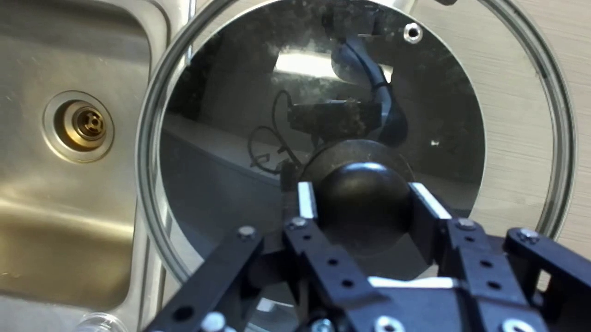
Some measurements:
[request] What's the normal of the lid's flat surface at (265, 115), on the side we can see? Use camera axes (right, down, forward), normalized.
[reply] (-0.06, 0.22, -0.97)
